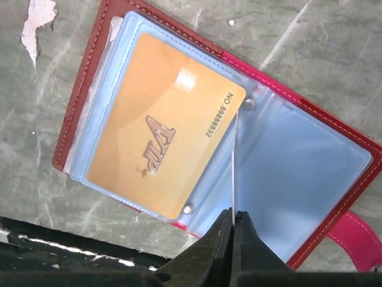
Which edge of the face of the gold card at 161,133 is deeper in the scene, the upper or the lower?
Lower.
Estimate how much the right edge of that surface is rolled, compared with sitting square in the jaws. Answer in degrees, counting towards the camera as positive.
0
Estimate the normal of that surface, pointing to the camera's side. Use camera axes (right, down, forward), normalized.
(-0.16, 0.36, -0.92)
